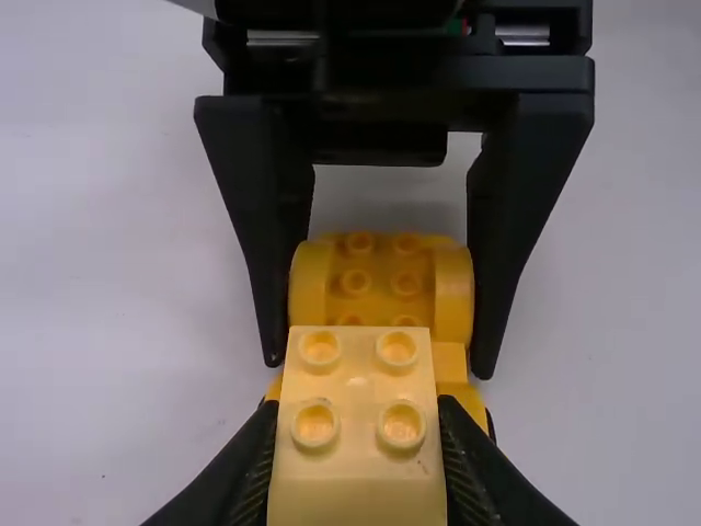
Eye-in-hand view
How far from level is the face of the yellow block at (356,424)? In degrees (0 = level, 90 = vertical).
5°
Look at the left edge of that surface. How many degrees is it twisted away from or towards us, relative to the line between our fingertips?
1° away
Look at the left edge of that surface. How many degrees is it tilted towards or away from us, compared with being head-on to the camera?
2° away
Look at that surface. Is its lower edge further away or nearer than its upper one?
nearer
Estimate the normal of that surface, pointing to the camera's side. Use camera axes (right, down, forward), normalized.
x=-0.04, y=-0.67, z=-0.74
